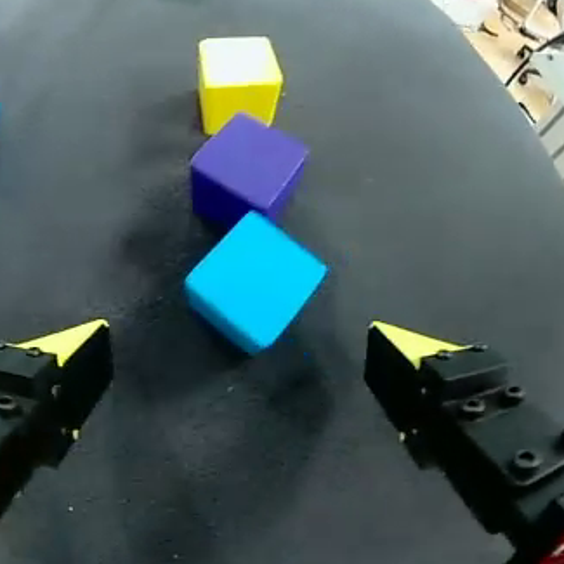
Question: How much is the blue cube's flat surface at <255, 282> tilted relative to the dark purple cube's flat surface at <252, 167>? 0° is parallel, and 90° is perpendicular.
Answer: 1°.

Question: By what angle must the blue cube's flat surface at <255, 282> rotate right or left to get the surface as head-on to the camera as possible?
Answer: Turn it 7° left.

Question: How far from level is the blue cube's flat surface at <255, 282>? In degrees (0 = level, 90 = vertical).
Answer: 1°.

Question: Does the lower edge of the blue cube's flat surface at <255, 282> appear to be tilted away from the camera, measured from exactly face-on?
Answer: No.

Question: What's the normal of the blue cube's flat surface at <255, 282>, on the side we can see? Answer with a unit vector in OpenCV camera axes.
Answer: (0.19, -0.25, -0.95)

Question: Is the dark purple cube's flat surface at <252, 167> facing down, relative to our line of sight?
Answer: No.

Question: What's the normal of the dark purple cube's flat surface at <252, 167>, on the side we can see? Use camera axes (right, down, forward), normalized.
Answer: (0.19, -0.27, -0.94)

